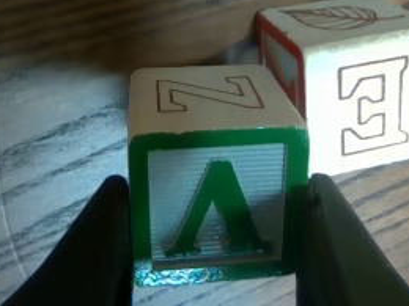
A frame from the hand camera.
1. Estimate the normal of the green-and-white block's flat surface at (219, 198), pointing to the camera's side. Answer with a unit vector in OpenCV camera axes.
x=0.08, y=0.38, z=-0.92
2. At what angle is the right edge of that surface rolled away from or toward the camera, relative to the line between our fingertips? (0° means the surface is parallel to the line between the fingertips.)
away by 5 degrees
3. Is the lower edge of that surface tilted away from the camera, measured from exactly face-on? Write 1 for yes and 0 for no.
1
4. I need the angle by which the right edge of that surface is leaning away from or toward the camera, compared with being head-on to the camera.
away by 7 degrees
